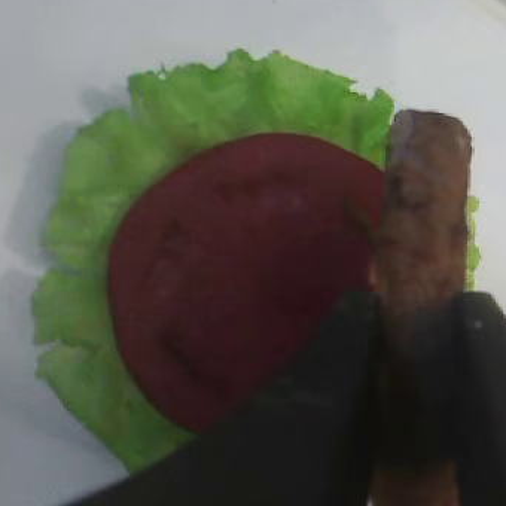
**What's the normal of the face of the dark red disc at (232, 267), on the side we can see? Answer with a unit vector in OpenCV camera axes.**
(0.12, 0.03, -0.99)

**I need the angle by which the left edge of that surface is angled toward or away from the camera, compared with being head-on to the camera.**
6° toward the camera

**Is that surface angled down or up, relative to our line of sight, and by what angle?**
3° down

